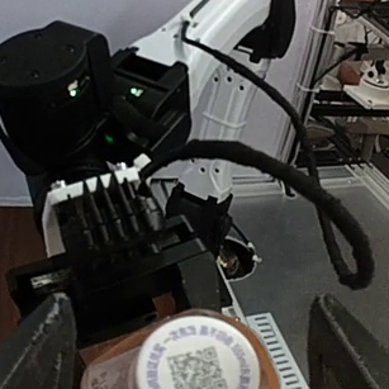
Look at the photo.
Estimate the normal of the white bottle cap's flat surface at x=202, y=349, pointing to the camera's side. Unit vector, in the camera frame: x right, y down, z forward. x=0.09, y=-0.49, z=-0.87
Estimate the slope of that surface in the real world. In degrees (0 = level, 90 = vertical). 24 deg
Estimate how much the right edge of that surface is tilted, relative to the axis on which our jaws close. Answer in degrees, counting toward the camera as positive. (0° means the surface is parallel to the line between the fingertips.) -5
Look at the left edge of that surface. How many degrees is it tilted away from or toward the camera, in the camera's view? toward by 6 deg
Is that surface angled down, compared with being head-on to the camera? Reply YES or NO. NO
